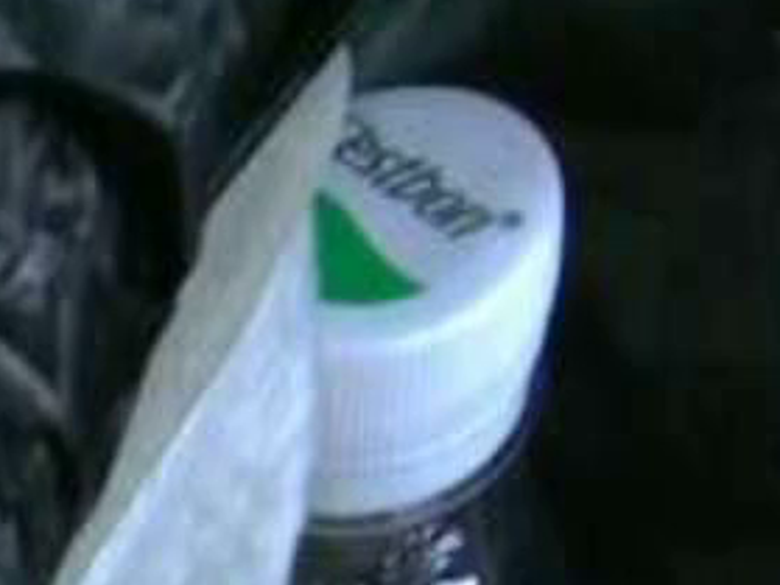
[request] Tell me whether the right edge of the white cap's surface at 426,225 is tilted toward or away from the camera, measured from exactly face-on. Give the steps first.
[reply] Normal (right, down, forward): x=0.28, y=-0.67, z=-0.68
Result: away from the camera
